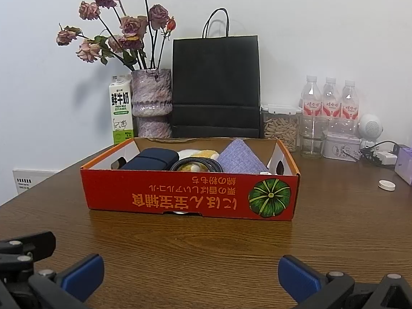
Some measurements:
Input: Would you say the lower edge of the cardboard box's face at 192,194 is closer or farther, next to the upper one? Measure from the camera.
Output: farther
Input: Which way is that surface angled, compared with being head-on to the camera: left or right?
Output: left
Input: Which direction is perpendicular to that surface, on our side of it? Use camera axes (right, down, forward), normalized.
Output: (-0.13, 0.31, -0.94)
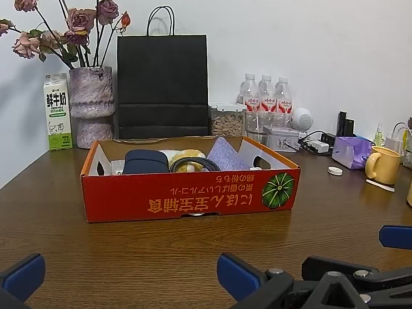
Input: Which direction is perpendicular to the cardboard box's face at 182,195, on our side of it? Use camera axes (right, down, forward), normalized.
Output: (0.28, 0.32, -0.91)
